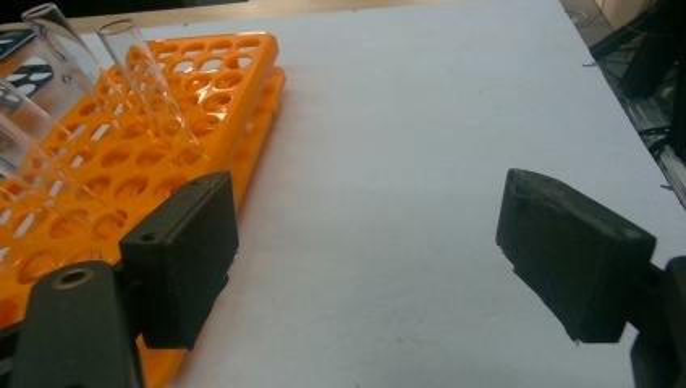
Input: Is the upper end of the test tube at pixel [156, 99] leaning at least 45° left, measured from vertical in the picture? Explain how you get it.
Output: Ends: upper [112, 22]; lower [193, 163]
Result: No.
